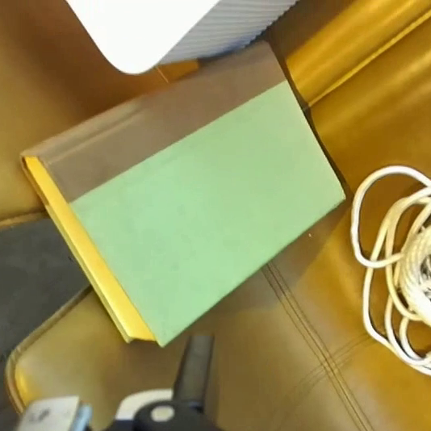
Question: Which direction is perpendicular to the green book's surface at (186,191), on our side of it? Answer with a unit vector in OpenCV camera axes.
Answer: [0.52, -0.22, -0.82]

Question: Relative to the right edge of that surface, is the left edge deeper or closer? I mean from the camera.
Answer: Closer

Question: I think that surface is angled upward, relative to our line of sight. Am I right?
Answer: Yep

